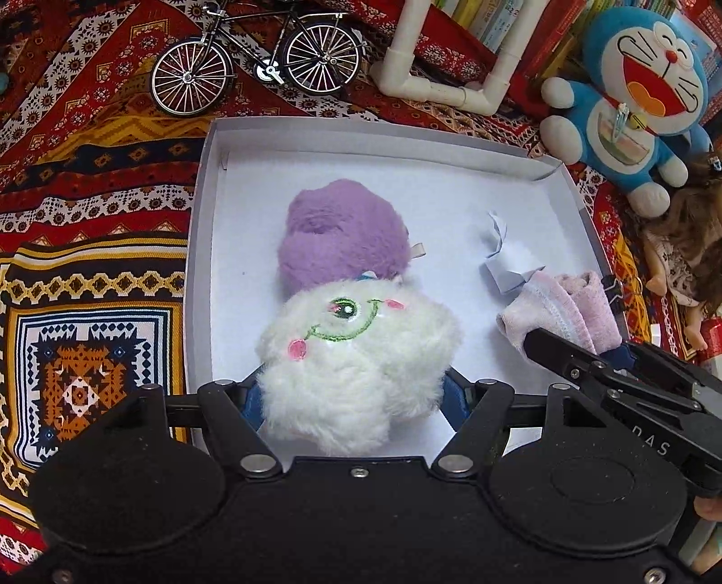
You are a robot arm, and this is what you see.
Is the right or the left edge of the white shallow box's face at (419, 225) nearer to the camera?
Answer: the left edge
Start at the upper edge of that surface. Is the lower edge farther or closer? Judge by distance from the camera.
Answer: closer
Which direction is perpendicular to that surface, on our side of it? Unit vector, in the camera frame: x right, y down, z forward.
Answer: (0.26, -0.33, -0.91)
